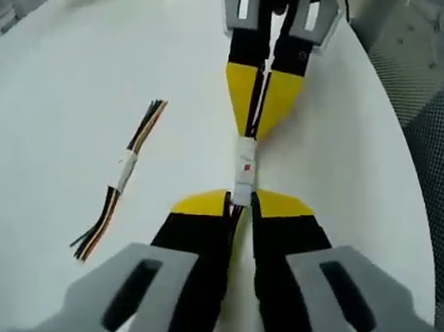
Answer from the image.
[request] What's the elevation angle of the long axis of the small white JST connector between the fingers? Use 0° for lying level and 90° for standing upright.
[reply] 5°
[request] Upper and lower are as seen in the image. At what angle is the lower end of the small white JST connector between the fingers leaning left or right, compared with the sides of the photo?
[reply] 4° left
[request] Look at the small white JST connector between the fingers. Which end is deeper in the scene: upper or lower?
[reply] Upper
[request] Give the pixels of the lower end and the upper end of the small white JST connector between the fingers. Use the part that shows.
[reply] x=243, y=206 and x=247, y=138
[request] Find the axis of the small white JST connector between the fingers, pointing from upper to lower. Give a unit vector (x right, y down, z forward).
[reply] (-0.12, 0.84, -0.53)
